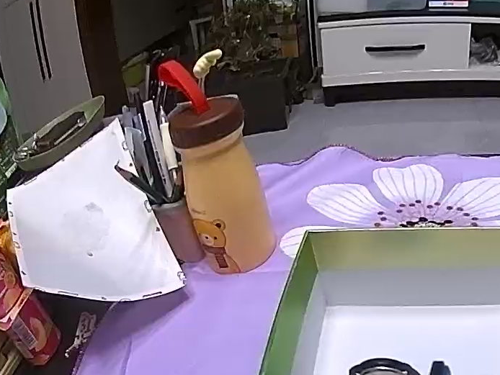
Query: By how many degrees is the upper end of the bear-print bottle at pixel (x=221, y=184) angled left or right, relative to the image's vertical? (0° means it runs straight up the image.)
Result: Left by 17 degrees.
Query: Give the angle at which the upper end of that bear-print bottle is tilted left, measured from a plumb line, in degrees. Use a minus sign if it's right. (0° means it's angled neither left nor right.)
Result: 1
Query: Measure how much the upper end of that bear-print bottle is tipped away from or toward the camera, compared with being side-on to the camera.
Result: Toward the camera by 23 degrees.
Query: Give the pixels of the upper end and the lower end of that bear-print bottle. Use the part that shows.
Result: (x=199, y=98) and (x=250, y=270)
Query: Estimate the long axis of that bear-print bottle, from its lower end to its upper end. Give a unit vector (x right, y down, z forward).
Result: [-0.27, -0.88, -0.40]
